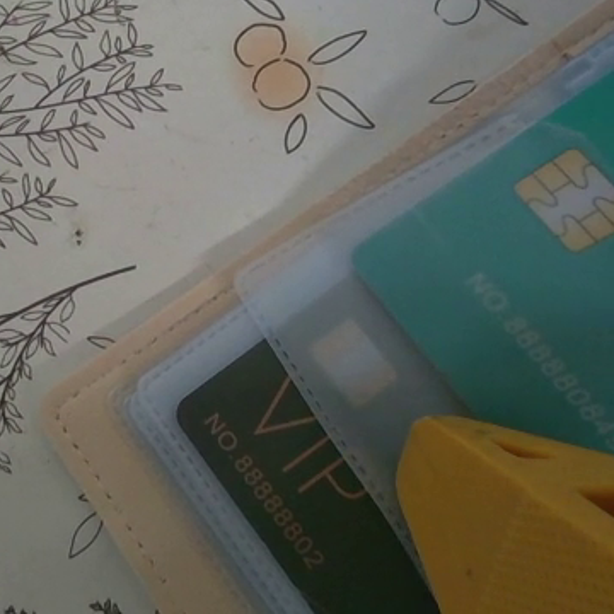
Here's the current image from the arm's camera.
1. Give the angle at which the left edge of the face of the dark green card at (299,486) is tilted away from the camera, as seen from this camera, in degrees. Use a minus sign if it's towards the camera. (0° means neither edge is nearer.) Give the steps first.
Normal (right, down, forward): [0.04, 0.07, -1.00]
Result: -1
